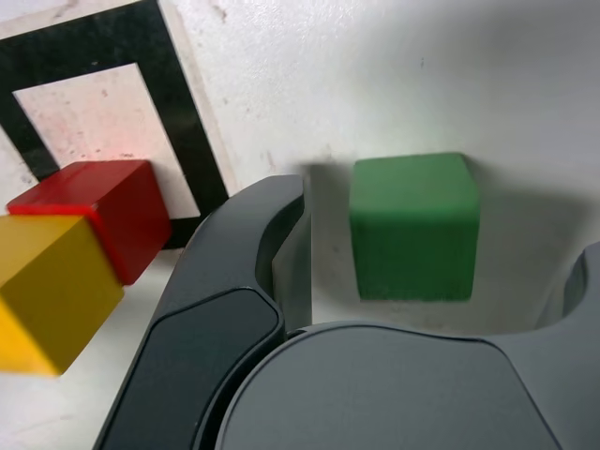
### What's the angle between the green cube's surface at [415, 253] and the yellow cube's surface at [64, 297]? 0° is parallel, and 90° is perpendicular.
86 degrees

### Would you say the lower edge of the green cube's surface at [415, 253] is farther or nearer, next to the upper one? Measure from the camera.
farther

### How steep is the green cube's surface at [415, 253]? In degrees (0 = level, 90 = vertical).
2 degrees

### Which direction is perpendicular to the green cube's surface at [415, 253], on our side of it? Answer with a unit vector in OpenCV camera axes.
[-0.14, 0.55, -0.82]

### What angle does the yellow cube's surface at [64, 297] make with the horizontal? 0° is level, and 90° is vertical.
88 degrees

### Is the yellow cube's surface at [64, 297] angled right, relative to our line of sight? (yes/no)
yes

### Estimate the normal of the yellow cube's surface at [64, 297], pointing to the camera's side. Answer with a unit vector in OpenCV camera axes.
[0.97, 0.03, -0.23]

